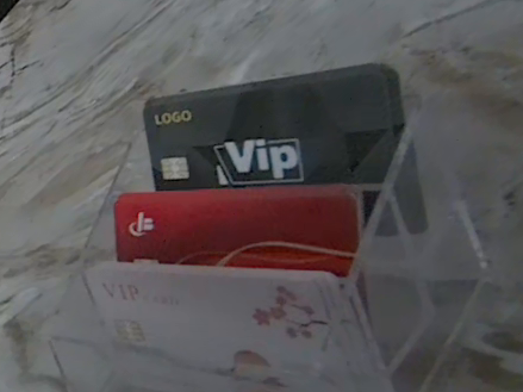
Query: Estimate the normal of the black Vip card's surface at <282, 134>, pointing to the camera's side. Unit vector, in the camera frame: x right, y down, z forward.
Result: x=-0.53, y=0.22, z=-0.82
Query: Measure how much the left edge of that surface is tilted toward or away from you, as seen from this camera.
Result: away by 32 deg
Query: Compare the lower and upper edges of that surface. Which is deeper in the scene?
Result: lower
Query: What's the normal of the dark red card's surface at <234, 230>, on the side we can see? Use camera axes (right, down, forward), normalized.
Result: x=-0.55, y=-0.02, z=-0.84
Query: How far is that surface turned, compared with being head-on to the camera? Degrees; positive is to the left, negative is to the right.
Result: 34
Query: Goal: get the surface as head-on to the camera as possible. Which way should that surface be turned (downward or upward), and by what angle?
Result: 0 deg
